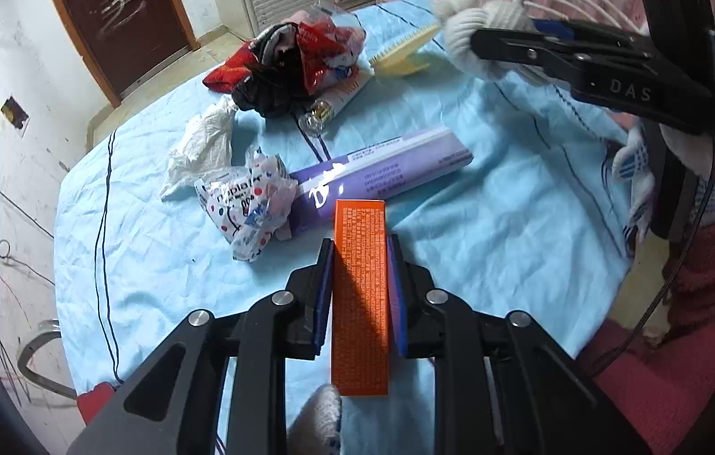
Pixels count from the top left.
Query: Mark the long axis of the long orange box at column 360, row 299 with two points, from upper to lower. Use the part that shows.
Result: column 359, row 200 and column 362, row 396
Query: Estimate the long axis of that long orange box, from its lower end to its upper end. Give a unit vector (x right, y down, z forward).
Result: (-0.01, -0.92, 0.40)
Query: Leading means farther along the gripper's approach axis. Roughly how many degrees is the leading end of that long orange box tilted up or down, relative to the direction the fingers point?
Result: Up by 41 degrees
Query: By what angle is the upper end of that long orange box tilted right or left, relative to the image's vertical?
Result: Left by 1 degree
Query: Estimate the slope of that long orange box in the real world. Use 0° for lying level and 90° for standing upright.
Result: 0 degrees
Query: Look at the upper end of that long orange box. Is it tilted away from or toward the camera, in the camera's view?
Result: Away
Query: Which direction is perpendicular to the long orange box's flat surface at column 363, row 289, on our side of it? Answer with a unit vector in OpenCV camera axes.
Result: (0.00, -0.40, -0.92)
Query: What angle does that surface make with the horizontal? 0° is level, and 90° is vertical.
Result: 3 degrees
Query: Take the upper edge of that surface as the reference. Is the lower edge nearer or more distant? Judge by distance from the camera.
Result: Nearer
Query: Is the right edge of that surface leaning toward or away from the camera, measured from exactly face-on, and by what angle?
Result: Away by 1 degree
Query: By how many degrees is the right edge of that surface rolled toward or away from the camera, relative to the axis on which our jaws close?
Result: Toward by 1 degree
